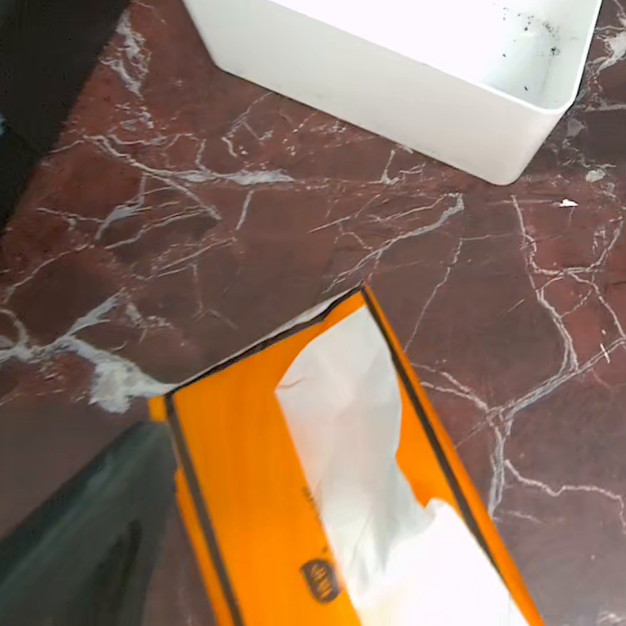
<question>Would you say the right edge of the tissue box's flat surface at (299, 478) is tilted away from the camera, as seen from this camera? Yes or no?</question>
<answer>No</answer>
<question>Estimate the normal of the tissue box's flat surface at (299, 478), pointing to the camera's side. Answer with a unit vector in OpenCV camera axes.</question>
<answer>[-0.26, -0.14, -0.96]</answer>
